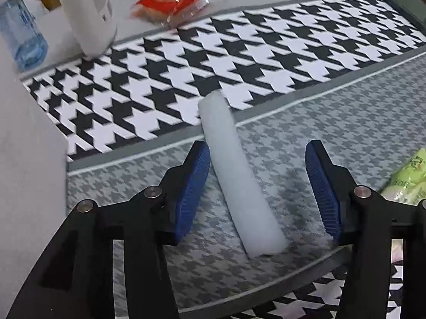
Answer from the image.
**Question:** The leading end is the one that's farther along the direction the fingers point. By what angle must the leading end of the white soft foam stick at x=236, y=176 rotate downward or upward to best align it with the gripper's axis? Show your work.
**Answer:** Ends: upper x=207, y=93; lower x=270, y=256
Axis, lower to upper (right, down, forward): [-0.27, -0.87, 0.41]
Fingers: [0.15, -0.55, 0.82]
Result: turn it down by 34 deg

